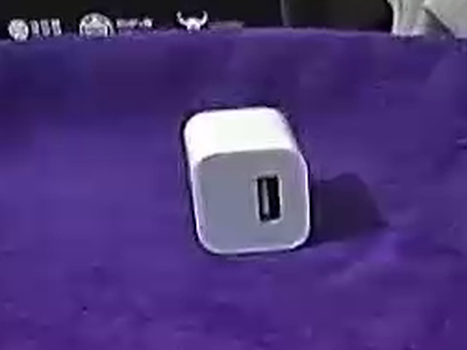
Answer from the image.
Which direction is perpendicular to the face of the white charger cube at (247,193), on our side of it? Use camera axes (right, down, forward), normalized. (0.10, 0.34, -0.94)
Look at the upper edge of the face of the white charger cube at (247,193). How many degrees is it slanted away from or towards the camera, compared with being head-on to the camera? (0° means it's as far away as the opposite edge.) Towards by 21°
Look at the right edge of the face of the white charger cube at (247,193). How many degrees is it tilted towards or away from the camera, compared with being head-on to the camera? Away by 7°
